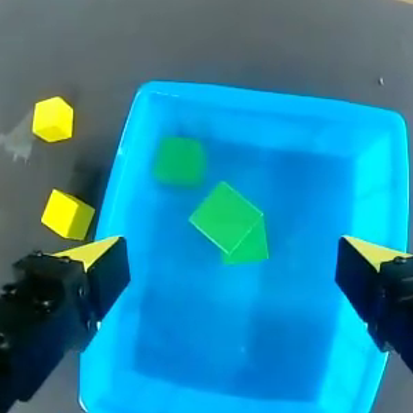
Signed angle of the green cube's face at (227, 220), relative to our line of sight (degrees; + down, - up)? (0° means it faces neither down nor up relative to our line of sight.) -6
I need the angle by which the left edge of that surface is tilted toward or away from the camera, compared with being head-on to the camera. away by 6°
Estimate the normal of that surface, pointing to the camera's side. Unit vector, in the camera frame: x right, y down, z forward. x=-0.17, y=-0.16, z=-0.97
